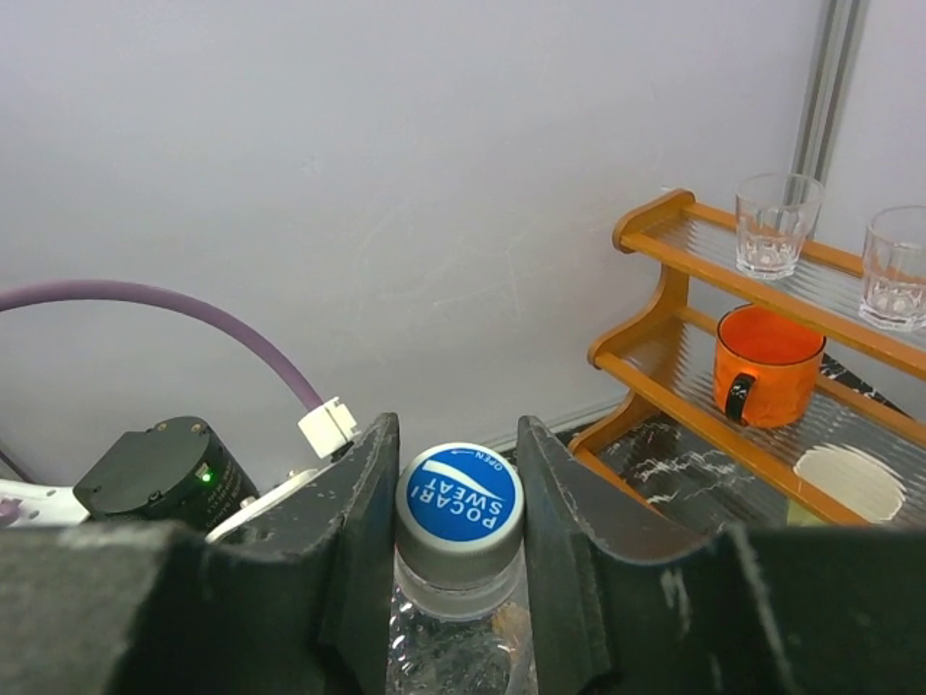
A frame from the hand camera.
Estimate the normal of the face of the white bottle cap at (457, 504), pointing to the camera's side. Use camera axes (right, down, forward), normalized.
x=0.02, y=-0.64, z=-0.77

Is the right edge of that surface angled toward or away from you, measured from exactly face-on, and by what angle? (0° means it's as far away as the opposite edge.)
Away by 1°

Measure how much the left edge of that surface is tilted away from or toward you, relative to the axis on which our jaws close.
Toward by 2°

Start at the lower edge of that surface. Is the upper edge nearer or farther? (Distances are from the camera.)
Farther

